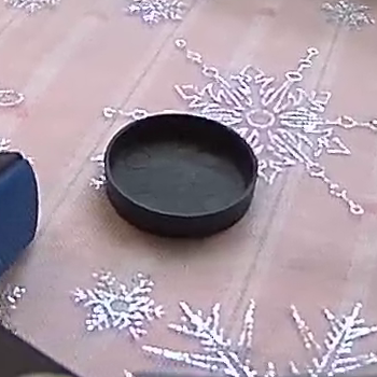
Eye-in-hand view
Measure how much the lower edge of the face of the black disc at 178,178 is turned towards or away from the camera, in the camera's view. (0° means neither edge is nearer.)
45° towards

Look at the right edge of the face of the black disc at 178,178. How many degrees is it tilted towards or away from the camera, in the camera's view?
5° away

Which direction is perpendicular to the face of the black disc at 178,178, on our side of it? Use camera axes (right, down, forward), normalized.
(0.08, -0.69, -0.72)

